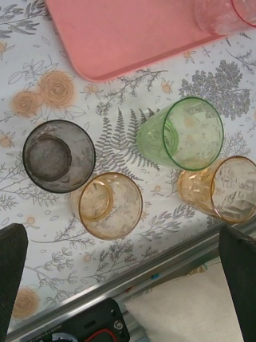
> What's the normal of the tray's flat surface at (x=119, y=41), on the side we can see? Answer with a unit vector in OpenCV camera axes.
(0.40, 0.01, -0.92)
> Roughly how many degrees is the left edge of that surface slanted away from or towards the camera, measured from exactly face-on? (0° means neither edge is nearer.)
towards the camera by 23 degrees
